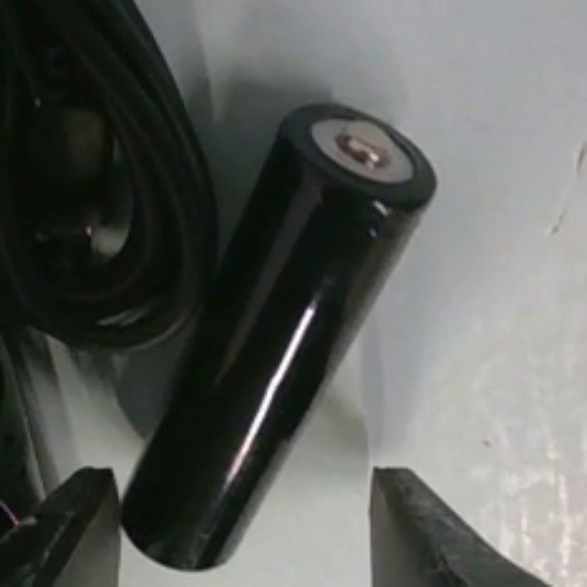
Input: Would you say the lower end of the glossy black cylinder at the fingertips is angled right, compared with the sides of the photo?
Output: No.
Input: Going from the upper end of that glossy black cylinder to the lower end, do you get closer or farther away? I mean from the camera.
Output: Farther away.
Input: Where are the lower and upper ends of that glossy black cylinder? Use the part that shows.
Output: 159,563 and 379,119
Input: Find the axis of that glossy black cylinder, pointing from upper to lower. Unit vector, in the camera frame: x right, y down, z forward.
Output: (-0.39, 0.78, 0.50)
